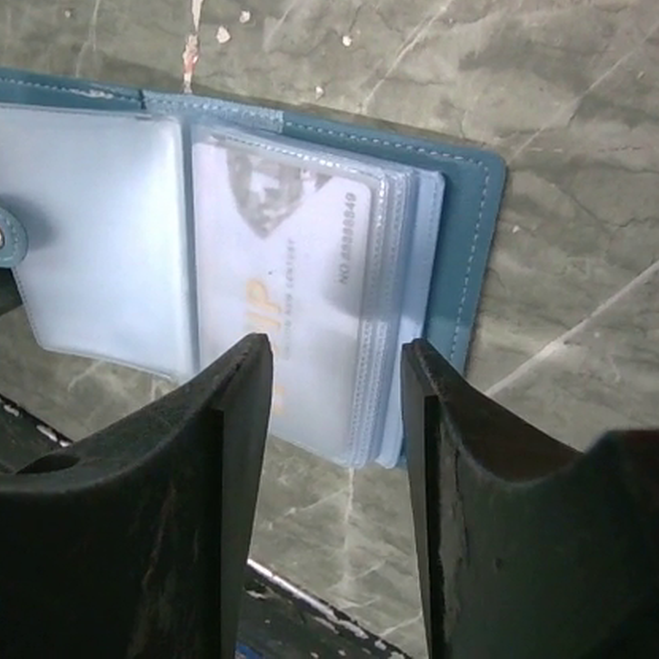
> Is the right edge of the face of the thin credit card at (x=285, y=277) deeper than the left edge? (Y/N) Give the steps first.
Normal (right, down, forward): [-0.44, 0.45, -0.78]
Result: N
